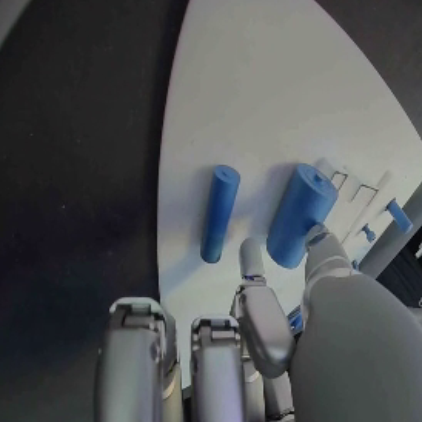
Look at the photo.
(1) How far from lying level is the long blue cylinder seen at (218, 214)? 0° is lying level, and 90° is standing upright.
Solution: 0°
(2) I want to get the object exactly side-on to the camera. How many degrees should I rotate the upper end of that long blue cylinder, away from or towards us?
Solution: Turn it away from us by 37°
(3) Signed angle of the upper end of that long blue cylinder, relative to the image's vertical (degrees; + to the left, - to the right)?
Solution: -12
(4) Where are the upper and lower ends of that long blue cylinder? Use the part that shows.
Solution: (229, 167) and (209, 262)
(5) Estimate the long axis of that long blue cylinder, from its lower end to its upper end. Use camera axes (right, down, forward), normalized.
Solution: (0.18, -0.80, -0.58)
